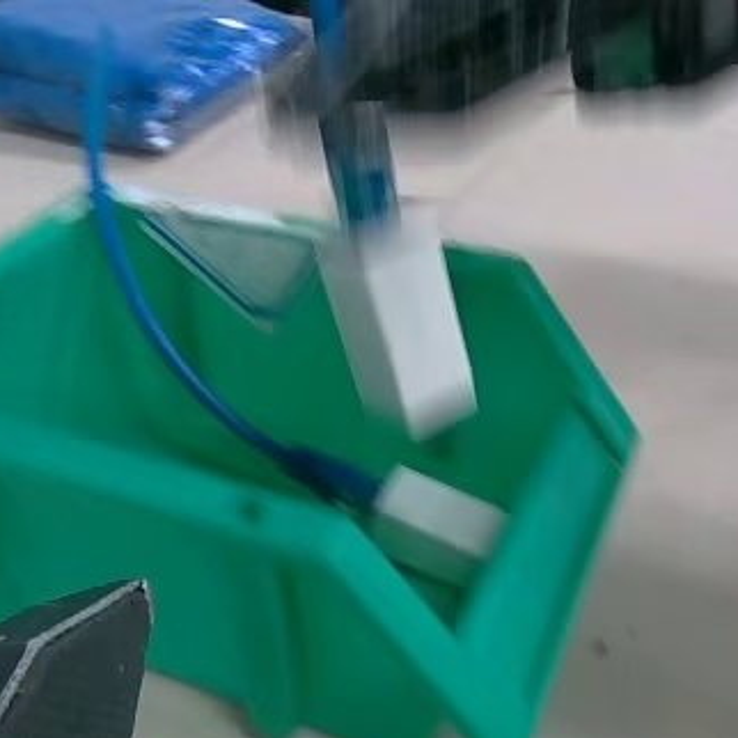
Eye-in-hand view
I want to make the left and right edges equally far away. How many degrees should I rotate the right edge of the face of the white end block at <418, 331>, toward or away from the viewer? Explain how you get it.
Normal (right, down, forward): x=0.48, y=0.05, z=-0.88
Result: Turn it 32° toward the viewer.
